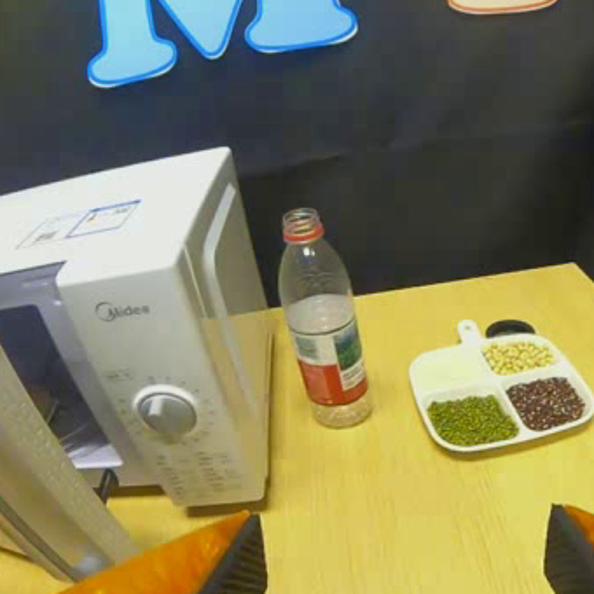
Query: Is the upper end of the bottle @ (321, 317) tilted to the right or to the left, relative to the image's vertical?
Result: to the left
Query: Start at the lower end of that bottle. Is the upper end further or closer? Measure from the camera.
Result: closer
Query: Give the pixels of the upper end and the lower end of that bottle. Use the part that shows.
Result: (298, 208) and (347, 426)
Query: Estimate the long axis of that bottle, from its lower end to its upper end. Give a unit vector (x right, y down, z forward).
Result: x=-0.19, y=-0.93, z=-0.32
